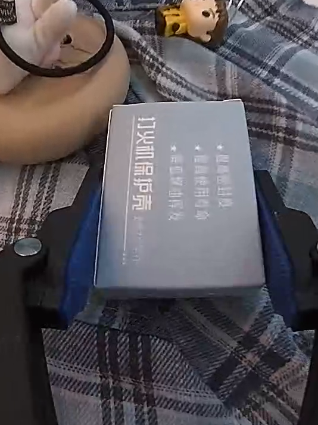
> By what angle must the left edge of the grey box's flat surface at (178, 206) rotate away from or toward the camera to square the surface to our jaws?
turn it toward the camera by 4 degrees
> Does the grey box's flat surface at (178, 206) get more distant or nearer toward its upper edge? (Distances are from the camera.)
more distant
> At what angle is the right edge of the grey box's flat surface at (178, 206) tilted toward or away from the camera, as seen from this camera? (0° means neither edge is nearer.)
toward the camera by 3 degrees
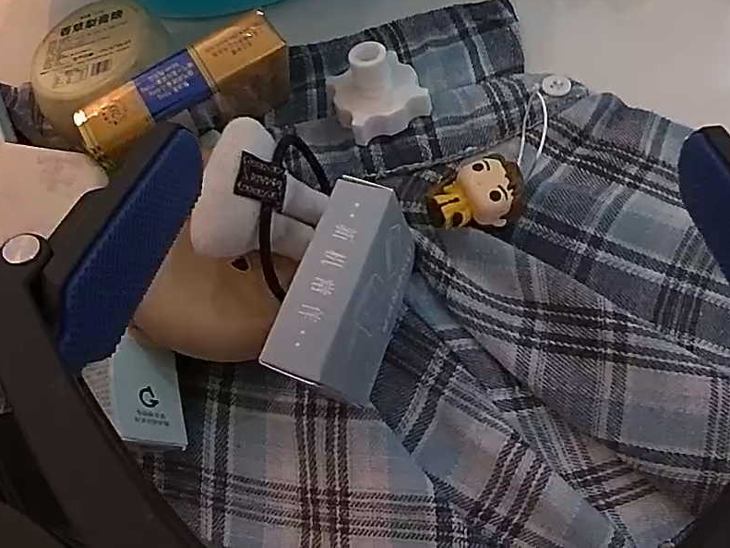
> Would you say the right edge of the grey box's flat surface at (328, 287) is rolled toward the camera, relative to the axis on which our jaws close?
yes
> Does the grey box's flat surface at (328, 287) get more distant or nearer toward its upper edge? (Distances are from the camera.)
more distant
